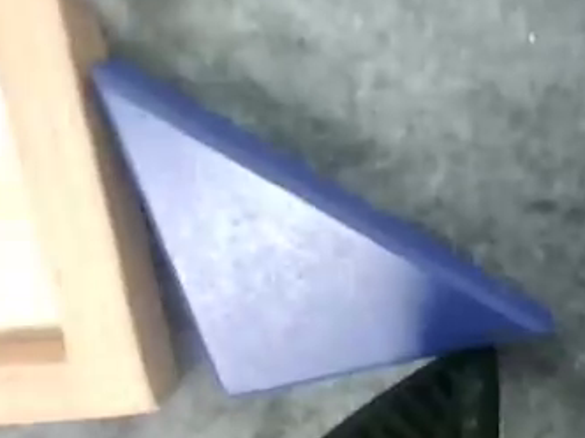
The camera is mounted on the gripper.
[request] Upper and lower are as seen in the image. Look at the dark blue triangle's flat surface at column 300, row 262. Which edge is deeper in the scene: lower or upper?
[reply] lower
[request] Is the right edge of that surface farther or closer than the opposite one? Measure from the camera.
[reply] closer
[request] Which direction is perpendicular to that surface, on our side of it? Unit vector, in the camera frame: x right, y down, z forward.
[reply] x=-0.27, y=0.25, z=-0.93
